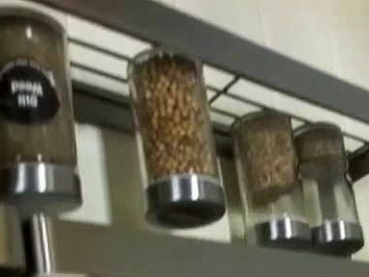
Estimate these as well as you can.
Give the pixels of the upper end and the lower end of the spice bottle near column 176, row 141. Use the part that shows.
column 165, row 48 and column 187, row 227
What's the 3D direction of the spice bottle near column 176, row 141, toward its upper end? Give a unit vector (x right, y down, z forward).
x=-0.09, y=-0.92, z=0.38
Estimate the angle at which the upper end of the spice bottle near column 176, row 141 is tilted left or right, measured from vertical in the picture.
7° left
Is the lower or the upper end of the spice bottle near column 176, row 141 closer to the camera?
Lower
